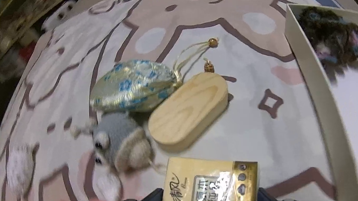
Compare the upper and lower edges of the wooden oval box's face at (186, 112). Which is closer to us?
lower
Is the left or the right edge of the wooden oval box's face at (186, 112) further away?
left
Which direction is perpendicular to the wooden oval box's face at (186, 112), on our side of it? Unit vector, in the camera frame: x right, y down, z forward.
x=-0.20, y=-0.54, z=-0.82
